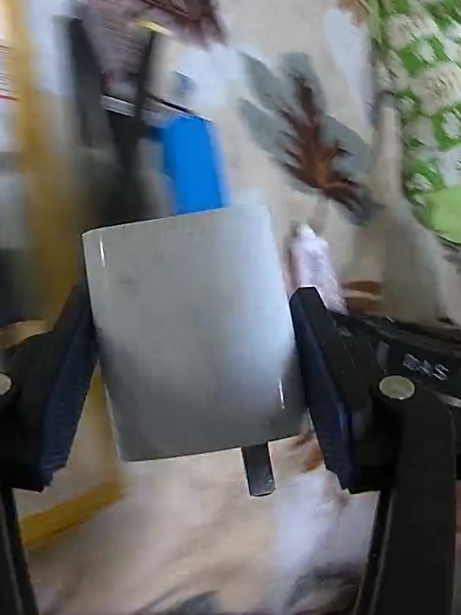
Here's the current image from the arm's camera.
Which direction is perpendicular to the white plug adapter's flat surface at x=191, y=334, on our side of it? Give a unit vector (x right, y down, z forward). (0.07, 0.02, -1.00)
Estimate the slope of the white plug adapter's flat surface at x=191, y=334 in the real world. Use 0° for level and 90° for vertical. 33 degrees
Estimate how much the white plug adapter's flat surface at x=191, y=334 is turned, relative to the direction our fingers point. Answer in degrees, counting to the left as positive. 1
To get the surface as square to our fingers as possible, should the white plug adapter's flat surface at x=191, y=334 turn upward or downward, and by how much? Turn it 31 degrees down
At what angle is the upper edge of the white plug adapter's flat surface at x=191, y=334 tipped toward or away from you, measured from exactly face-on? 5 degrees toward
